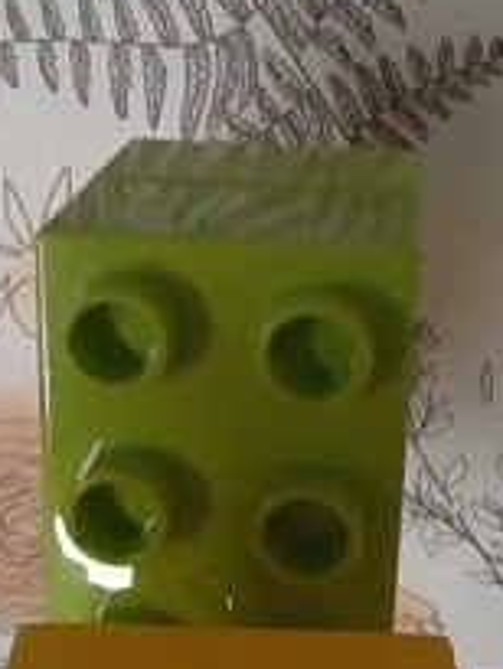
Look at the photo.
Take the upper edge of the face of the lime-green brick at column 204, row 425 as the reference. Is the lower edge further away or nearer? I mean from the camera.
further away

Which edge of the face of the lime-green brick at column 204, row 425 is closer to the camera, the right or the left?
the right edge

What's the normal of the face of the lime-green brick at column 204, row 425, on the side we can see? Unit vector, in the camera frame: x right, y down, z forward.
(-0.09, 0.33, -0.94)

